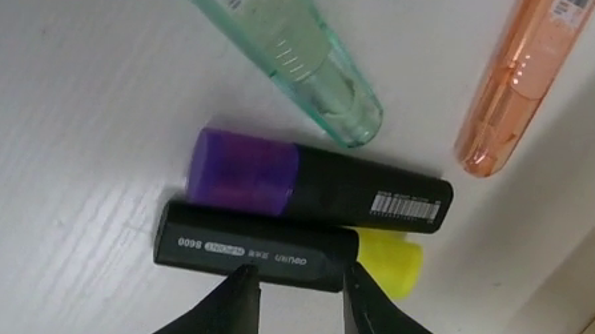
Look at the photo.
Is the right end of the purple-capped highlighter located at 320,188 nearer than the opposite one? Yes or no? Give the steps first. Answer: Ends: right 449,212; left 191,163
Axis, left to right (right, down, forward): x=0.90, y=0.18, z=0.39
Result: No
